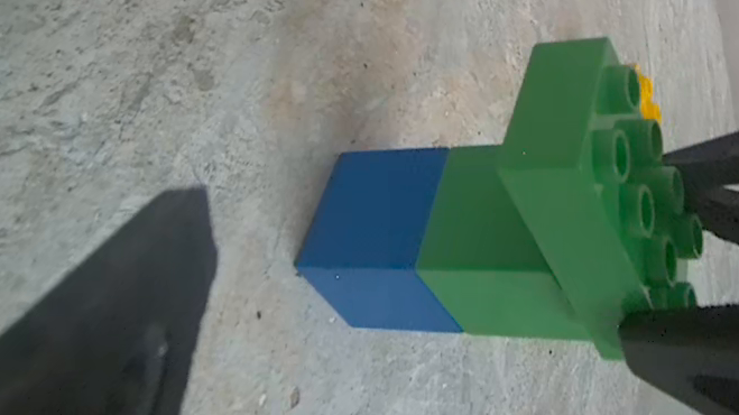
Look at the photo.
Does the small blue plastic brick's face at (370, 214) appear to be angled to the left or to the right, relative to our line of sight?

Left.

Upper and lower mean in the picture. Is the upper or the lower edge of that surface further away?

Upper.

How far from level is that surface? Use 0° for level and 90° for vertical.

89°.

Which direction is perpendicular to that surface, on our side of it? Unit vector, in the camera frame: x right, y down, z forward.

[-0.49, -0.51, -0.70]

